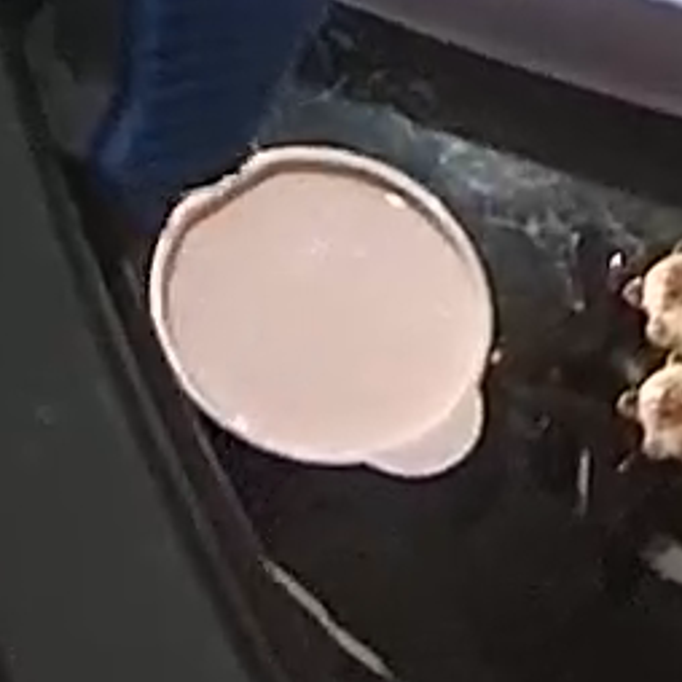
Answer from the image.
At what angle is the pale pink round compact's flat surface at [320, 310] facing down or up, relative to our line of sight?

up by 12°

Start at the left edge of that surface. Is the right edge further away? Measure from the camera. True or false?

false

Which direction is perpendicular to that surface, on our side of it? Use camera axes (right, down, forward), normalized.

x=-0.15, y=-0.18, z=-0.97

